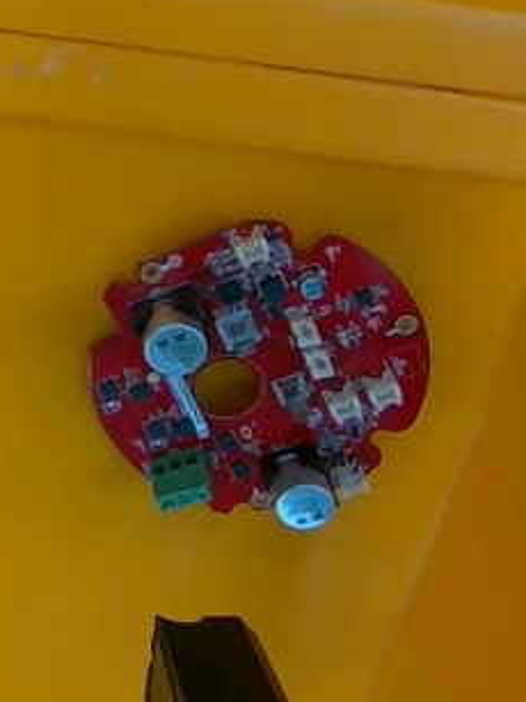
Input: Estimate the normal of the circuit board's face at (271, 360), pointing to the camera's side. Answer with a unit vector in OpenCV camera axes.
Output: x=0.16, y=0.53, z=-0.84
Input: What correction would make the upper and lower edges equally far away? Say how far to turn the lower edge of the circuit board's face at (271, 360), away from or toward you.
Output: Turn it 33° toward me.
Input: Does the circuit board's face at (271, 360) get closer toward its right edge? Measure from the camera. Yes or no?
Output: No.
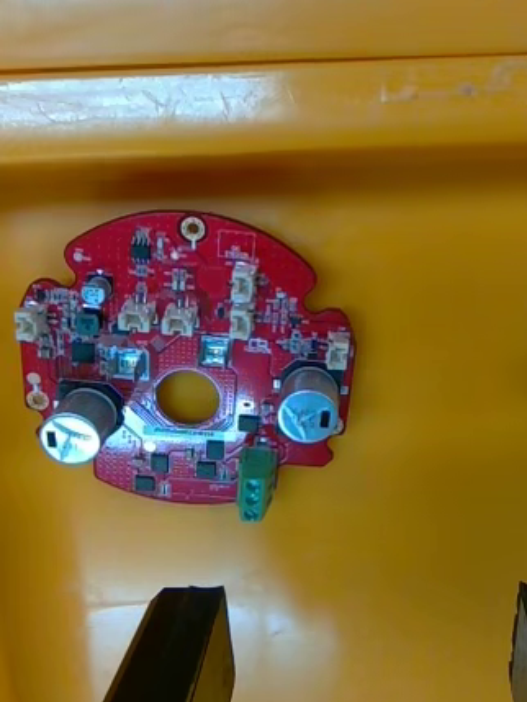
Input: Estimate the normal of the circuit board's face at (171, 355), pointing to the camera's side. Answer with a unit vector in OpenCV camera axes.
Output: x=-0.10, y=0.42, z=-0.90
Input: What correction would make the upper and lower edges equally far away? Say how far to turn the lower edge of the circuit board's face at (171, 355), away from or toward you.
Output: Turn it 26° toward me.
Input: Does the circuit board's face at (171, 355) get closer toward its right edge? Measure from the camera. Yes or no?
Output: Yes.
